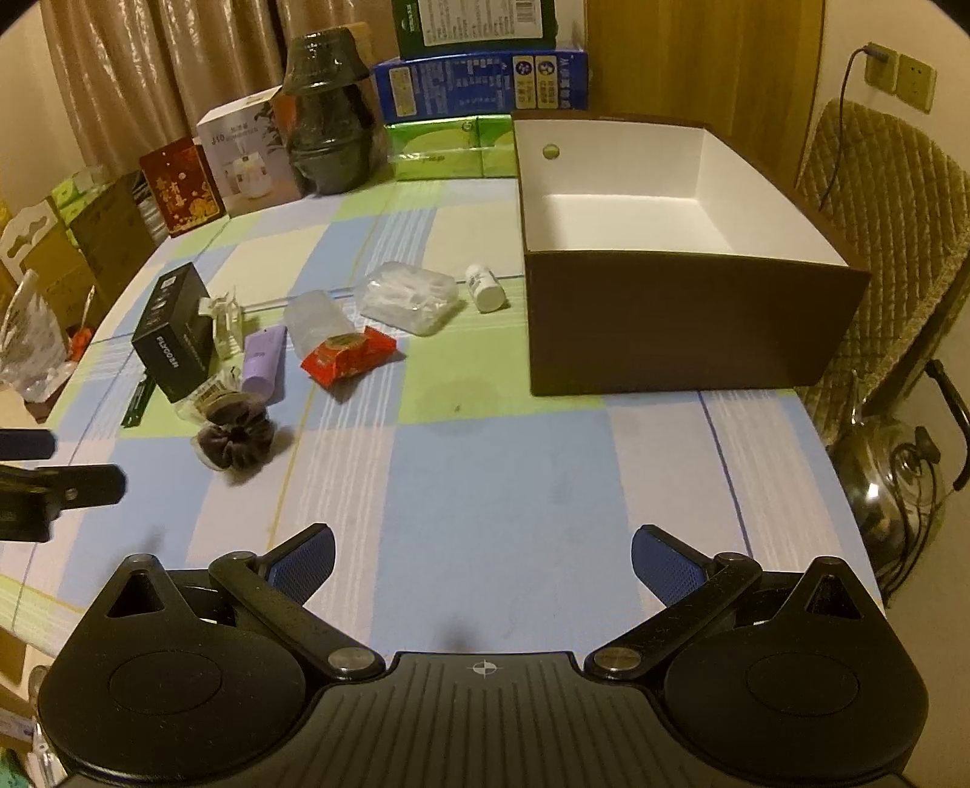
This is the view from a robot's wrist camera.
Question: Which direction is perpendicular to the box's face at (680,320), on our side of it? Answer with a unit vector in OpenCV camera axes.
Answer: [-0.02, 0.75, -0.66]

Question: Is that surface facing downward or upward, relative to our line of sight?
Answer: downward

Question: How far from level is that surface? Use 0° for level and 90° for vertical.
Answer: 90 deg

